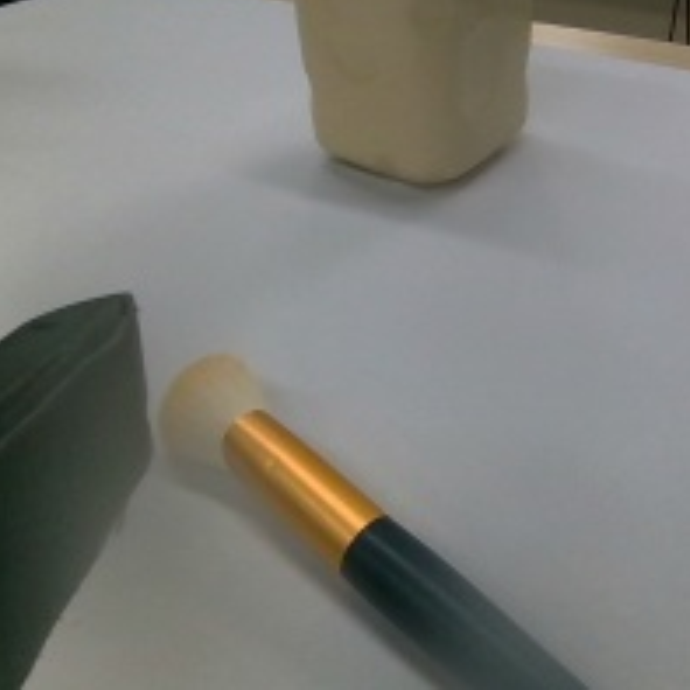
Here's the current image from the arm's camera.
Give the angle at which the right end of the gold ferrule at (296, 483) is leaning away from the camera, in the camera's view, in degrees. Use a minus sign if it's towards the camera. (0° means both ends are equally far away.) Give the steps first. Ends: right (359, 541); left (233, 425)
Axis, left to right (right, down, forward): (0.66, 0.48, -0.58)
Result: -32
